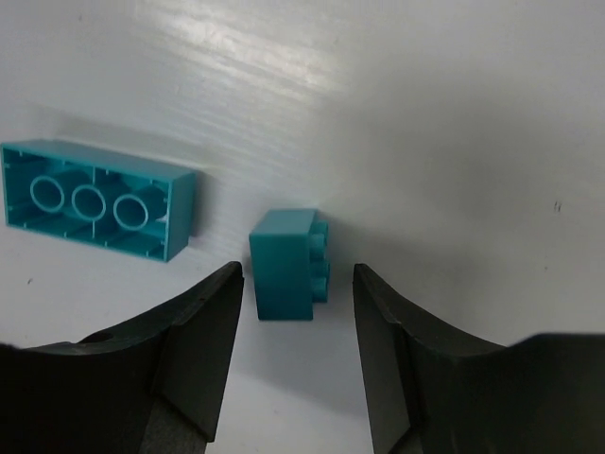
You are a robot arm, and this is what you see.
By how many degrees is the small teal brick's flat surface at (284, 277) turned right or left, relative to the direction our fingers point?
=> 6 degrees left
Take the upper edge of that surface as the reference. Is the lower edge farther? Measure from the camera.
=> yes
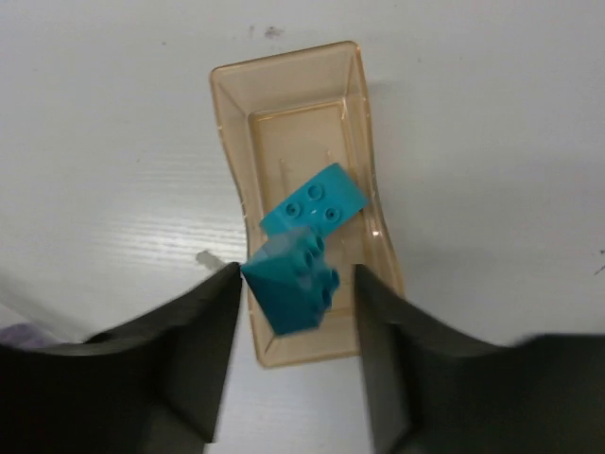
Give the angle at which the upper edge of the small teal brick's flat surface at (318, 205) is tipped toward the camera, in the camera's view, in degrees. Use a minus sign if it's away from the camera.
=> -5
